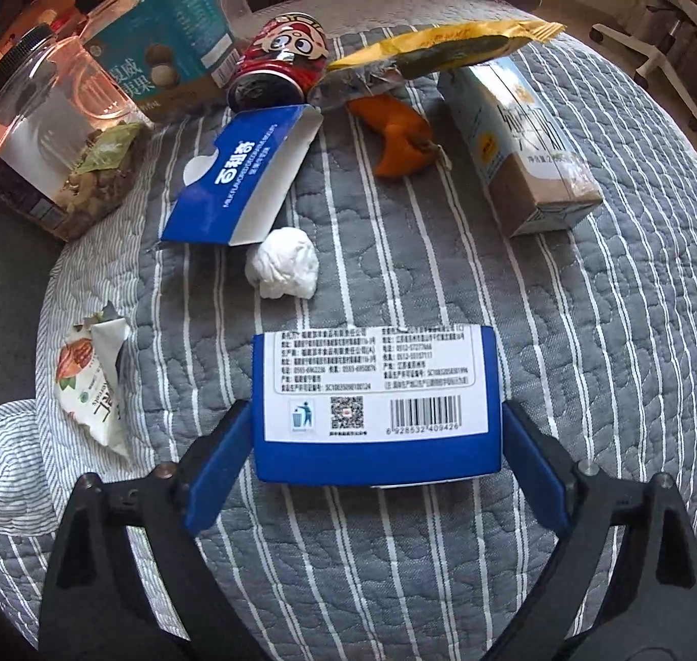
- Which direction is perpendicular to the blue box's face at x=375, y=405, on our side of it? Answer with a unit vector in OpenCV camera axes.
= [-0.10, -0.20, -0.97]
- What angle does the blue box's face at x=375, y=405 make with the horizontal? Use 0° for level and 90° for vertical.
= 2 degrees
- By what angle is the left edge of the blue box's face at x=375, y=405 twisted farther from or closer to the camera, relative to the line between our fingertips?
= farther from the camera by 2 degrees
